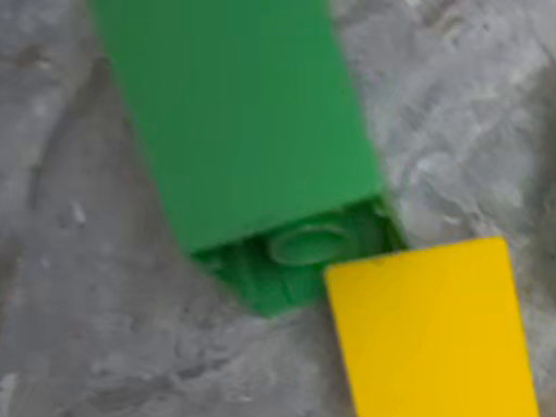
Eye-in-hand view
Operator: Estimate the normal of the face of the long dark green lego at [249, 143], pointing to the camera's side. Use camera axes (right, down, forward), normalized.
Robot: [-0.28, -0.31, -0.91]
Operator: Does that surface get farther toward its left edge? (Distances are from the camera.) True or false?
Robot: True
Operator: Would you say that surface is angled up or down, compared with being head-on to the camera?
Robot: Up
